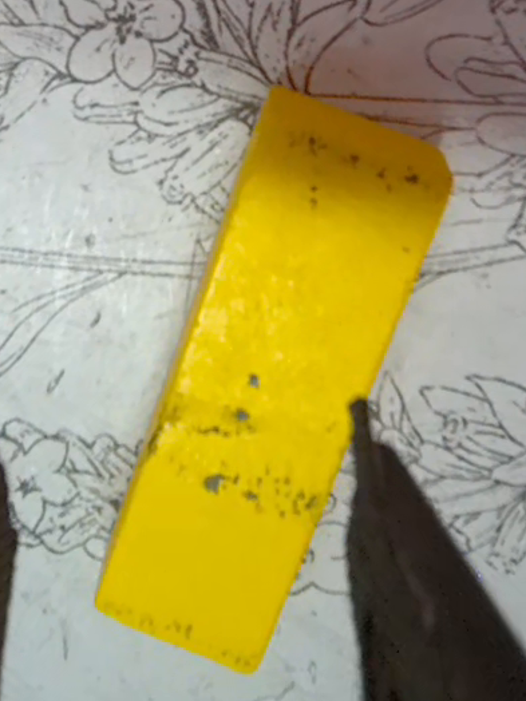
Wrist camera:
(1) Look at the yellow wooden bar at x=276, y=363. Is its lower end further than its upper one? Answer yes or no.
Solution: yes
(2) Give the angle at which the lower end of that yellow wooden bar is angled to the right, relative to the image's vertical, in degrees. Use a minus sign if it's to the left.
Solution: -19
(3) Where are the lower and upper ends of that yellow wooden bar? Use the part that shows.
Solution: x=178, y=656 and x=360, y=115
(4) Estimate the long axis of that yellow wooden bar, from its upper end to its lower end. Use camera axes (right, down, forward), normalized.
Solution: (-0.32, 0.81, 0.49)
